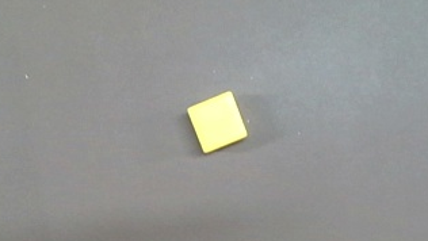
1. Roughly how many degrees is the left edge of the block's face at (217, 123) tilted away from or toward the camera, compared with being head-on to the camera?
away by 2°
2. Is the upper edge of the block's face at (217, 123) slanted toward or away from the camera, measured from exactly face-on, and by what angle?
away by 2°
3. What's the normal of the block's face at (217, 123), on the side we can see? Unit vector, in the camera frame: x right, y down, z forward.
[-0.05, -0.04, -1.00]
